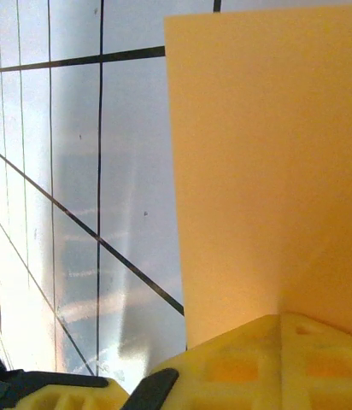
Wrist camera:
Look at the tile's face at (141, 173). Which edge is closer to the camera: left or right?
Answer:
right
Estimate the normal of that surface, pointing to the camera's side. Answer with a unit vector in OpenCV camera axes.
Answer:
(-0.86, 0.07, -0.50)
